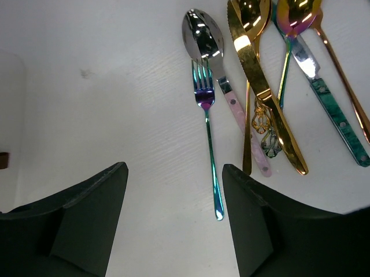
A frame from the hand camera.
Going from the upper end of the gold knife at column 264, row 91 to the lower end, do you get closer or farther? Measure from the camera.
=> Farther
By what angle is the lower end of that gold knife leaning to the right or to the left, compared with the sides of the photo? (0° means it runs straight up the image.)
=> 25 deg right
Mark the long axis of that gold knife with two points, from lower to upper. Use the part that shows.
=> column 303, row 175 and column 222, row 4
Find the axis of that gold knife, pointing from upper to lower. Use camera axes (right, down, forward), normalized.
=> x=0.49, y=0.85, z=0.19
